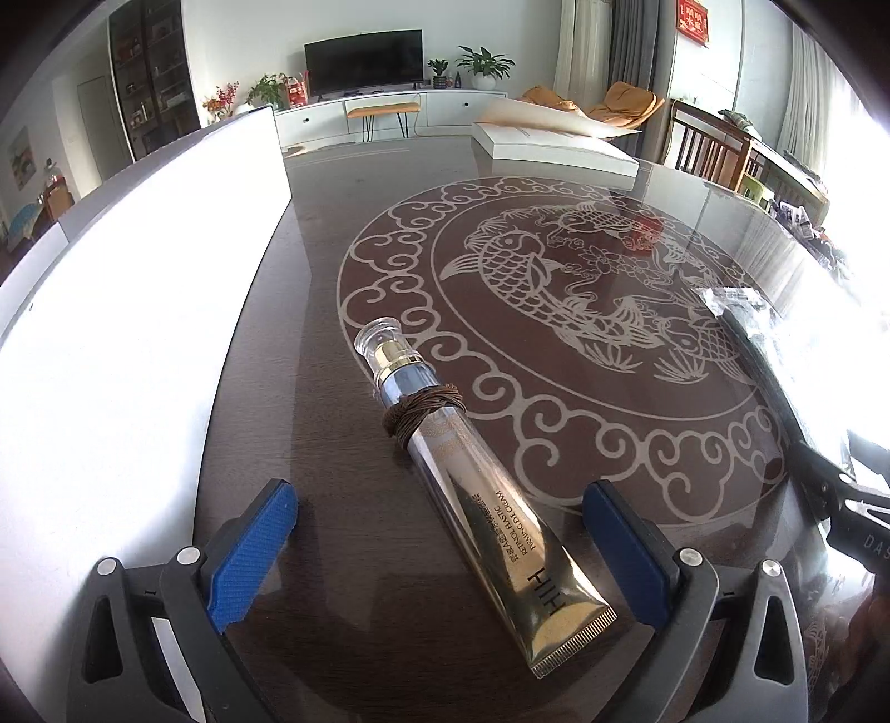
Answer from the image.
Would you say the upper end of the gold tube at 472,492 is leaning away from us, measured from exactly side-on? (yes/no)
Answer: Yes
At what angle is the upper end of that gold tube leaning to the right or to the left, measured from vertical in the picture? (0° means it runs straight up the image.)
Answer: 32 degrees left
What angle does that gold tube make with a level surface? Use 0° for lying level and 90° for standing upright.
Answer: 6 degrees
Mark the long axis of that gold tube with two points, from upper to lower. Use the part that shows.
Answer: 370,321 and 578,655
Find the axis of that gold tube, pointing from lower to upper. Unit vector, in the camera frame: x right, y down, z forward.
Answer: x=-0.50, y=-0.73, z=0.46
